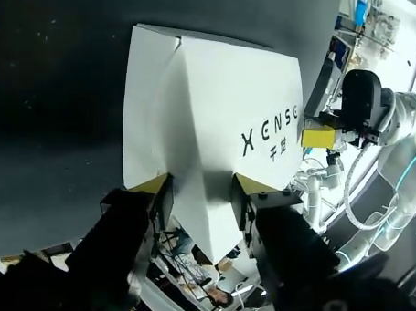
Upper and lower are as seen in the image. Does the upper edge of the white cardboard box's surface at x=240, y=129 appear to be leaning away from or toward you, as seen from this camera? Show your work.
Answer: Normal (right, down, forward): x=0.74, y=0.20, z=-0.65
Result: Toward
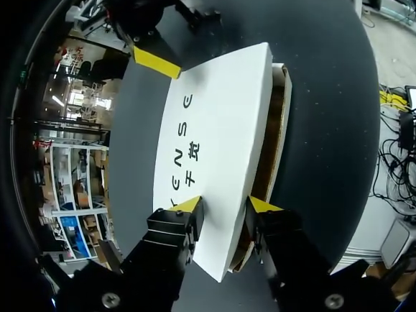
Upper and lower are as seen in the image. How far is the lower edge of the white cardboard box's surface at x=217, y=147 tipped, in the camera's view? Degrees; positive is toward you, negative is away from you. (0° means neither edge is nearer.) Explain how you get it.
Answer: Normal (right, down, forward): x=-0.70, y=-0.01, z=-0.71
Result: 4
